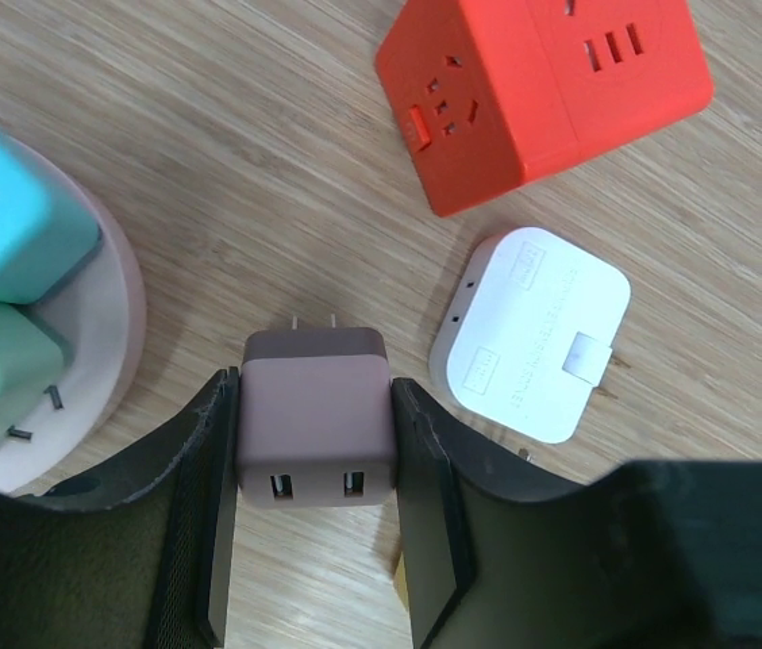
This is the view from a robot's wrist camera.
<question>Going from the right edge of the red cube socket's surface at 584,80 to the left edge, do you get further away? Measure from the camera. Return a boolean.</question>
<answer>False</answer>
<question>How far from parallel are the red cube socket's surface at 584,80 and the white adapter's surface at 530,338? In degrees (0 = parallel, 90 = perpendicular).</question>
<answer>0°</answer>
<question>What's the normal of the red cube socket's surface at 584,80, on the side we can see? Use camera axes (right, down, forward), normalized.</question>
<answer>x=0.27, y=0.05, z=-0.96</answer>
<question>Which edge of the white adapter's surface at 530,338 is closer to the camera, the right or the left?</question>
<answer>The left edge</answer>
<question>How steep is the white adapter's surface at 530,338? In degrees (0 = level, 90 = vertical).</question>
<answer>1°</answer>
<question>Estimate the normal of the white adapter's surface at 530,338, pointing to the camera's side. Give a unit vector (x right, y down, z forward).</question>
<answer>x=0.26, y=0.04, z=-0.96</answer>
